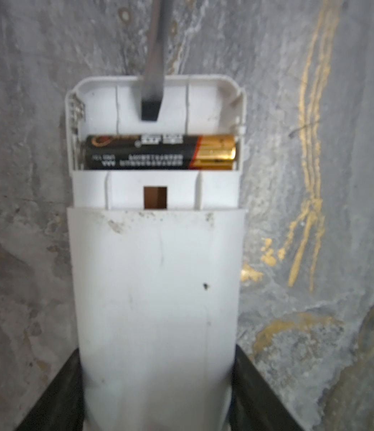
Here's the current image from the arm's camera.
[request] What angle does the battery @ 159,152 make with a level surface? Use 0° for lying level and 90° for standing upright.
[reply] 1 degree
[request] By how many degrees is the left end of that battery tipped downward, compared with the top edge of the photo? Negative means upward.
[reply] -1
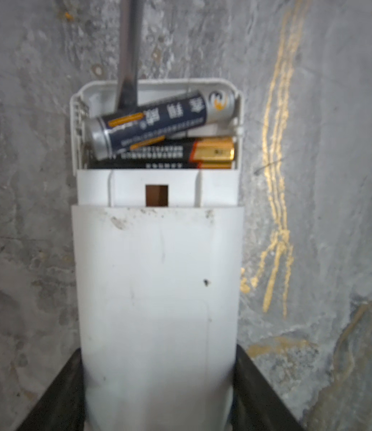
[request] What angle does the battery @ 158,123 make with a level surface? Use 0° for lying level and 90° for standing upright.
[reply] 14 degrees
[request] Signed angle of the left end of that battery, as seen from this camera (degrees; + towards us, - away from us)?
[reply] 19
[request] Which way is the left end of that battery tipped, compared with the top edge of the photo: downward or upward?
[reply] down
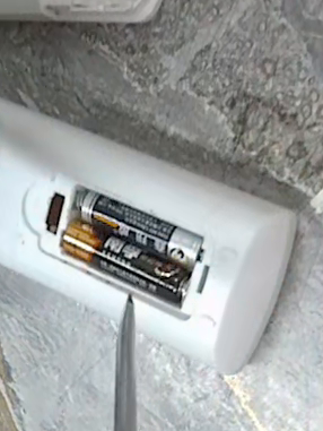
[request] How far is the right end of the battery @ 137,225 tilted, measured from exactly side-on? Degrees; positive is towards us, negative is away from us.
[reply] 23
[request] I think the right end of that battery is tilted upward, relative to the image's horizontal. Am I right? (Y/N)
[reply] N
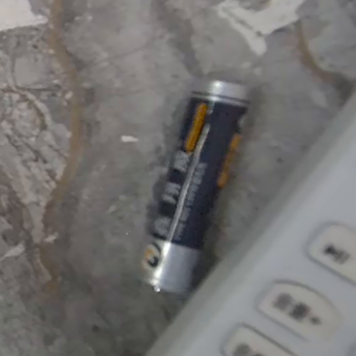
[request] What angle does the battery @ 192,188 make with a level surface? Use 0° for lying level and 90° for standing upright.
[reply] 0 degrees
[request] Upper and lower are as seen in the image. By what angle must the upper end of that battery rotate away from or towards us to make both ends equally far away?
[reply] turn it away from us by 2 degrees
